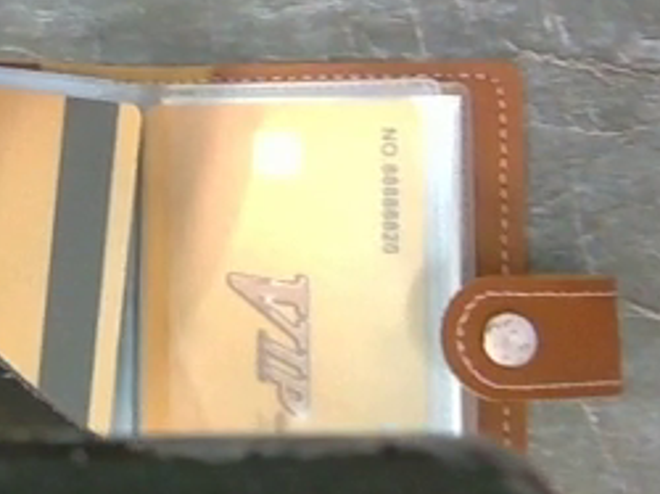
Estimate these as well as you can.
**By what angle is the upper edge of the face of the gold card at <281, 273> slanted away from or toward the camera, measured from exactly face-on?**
3 degrees toward the camera

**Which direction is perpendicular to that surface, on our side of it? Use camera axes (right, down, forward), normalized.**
[0.02, 0.03, -1.00]

